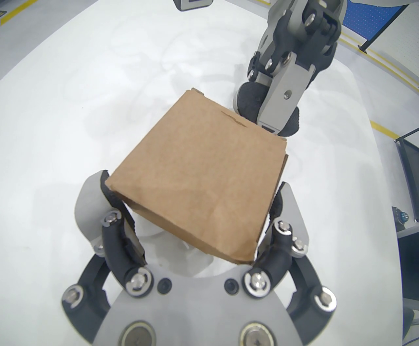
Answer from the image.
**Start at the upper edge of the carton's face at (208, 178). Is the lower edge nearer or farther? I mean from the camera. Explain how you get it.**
Normal (right, down, forward): (0.25, -0.38, -0.89)
Result: nearer

